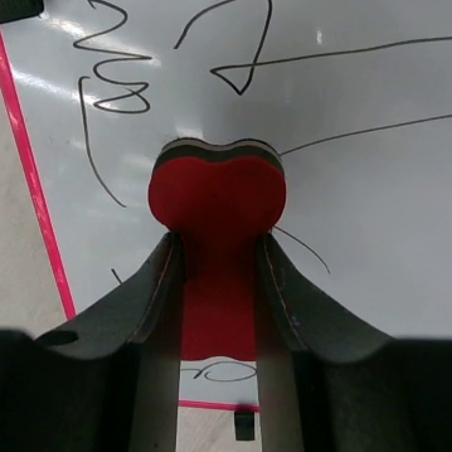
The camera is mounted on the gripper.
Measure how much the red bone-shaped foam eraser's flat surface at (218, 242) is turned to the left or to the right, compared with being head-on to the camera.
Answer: Right by 1°
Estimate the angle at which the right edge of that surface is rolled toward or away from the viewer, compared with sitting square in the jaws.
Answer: Away by 1°
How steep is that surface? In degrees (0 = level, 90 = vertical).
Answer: 23°
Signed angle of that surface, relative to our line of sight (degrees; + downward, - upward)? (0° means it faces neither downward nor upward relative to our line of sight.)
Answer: 29
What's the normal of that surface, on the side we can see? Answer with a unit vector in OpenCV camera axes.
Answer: [0.02, 0.46, -0.89]
